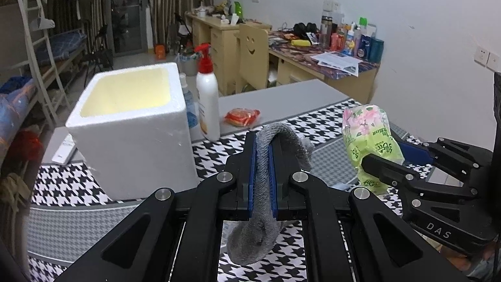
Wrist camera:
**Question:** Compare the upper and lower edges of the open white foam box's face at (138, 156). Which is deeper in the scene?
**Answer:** Lower

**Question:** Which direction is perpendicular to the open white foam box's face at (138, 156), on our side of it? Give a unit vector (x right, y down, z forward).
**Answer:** x=0.40, y=0.62, z=-0.67

